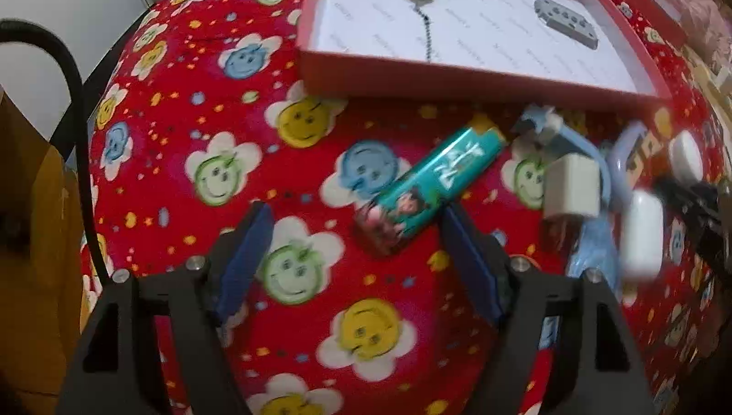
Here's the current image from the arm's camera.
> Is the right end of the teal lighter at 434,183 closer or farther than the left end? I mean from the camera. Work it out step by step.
Ends: right 495,125; left 368,237
Axis, left to right (right, down, forward): (0.78, -0.61, 0.13)
Result: Farther
